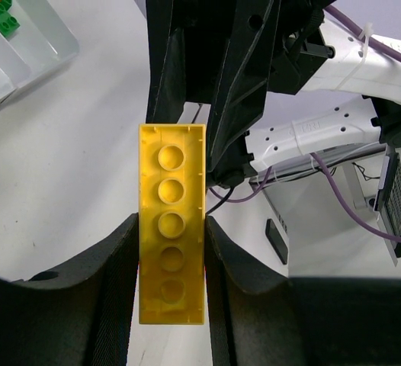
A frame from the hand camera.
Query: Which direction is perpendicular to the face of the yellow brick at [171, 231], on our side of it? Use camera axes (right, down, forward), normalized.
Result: [0.07, 0.00, -1.00]
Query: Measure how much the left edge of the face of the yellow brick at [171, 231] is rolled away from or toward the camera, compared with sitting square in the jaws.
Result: 1 degree toward the camera.
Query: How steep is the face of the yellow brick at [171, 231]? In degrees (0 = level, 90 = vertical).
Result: 58 degrees.
